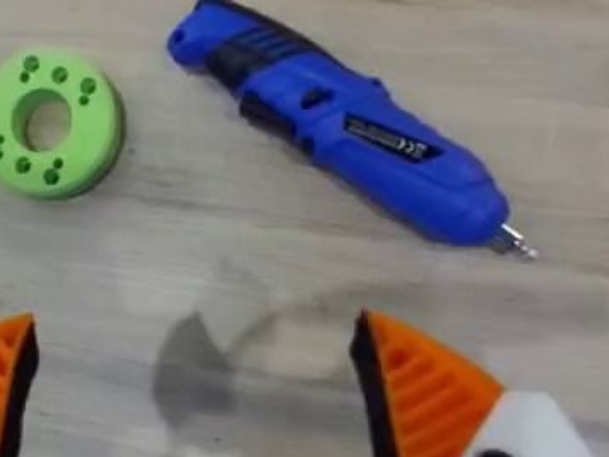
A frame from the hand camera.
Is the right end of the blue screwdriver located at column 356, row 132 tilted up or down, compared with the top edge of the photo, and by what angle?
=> 35° down
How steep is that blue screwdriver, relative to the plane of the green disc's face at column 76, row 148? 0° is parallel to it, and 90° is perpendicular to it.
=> 3°
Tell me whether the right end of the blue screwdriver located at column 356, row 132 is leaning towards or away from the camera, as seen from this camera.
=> towards
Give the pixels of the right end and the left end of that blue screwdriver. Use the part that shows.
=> column 535, row 258 and column 184, row 10
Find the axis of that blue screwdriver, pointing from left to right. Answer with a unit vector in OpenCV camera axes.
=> [0.78, 0.61, -0.12]
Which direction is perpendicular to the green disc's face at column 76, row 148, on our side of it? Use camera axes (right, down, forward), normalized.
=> [0.03, -0.14, -0.99]
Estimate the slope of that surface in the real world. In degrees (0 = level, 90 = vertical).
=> 0°
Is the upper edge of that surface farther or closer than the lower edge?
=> farther
